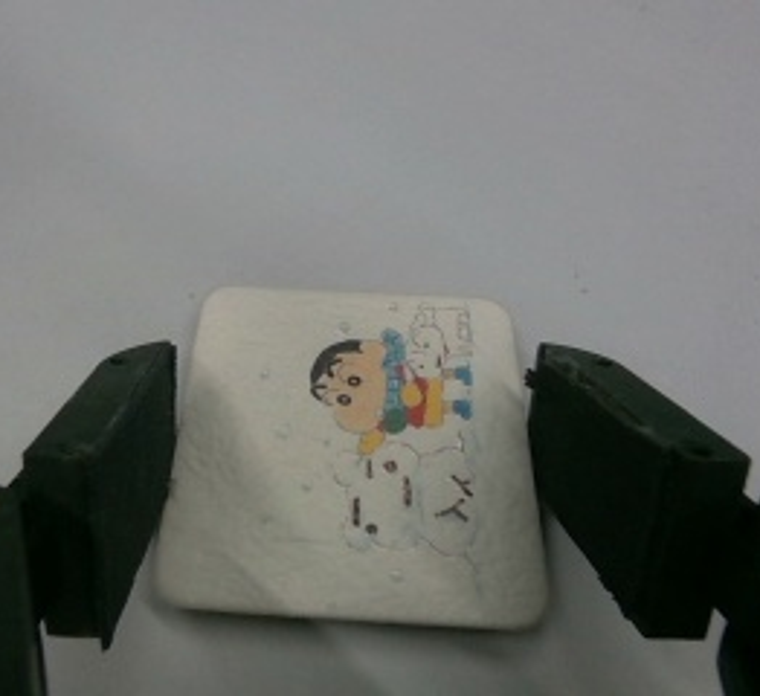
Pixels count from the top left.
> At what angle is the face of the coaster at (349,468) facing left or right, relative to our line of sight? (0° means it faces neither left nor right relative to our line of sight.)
right by 3 degrees
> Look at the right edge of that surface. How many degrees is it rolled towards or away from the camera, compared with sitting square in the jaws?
towards the camera by 2 degrees
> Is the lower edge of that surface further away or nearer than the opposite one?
nearer
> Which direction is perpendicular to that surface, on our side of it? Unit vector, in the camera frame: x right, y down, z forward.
[0.09, -0.50, -0.86]
